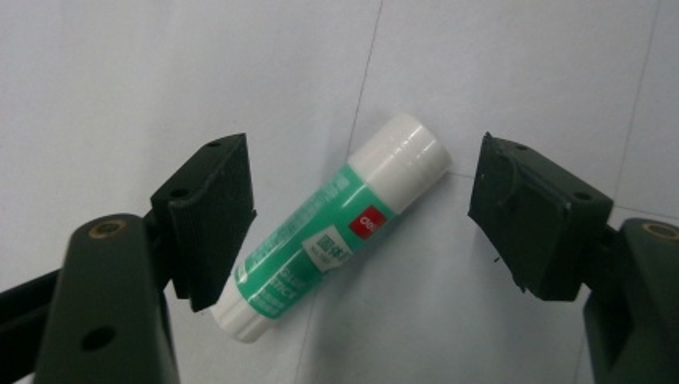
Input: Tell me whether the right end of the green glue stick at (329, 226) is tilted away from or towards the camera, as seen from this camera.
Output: Towards the camera.
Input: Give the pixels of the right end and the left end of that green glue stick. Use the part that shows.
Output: (429, 131) and (223, 328)
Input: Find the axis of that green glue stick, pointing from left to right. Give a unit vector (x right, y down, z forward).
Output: x=0.71, y=-0.69, z=-0.12
